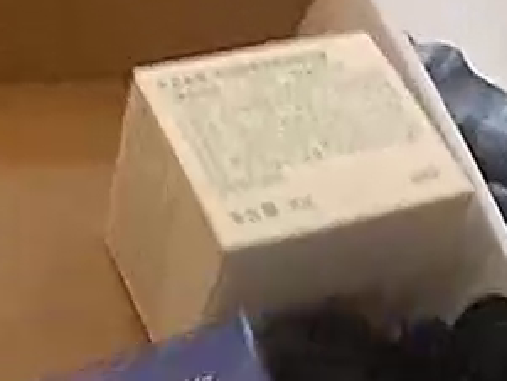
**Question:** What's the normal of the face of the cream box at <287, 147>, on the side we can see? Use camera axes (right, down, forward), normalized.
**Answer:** [0.23, -0.60, -0.77]

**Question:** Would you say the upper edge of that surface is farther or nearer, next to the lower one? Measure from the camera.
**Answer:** Farther

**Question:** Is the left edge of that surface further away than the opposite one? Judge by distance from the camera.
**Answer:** No

